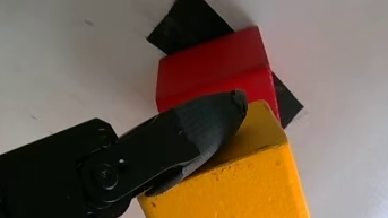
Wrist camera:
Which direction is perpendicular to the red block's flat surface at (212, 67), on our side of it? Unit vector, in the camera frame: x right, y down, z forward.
[-0.28, -0.85, -0.44]
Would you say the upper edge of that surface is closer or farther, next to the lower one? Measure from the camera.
Farther
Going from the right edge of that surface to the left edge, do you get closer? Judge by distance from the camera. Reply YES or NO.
NO
